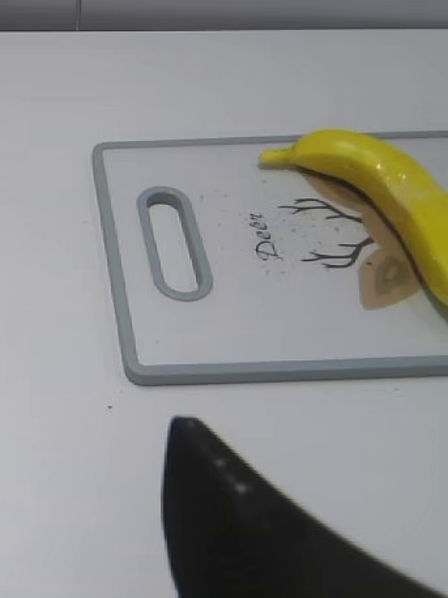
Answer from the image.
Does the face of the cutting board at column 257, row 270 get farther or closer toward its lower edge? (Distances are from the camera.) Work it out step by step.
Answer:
Normal (right, down, forward): x=0.20, y=-0.62, z=-0.75
Result: Closer.
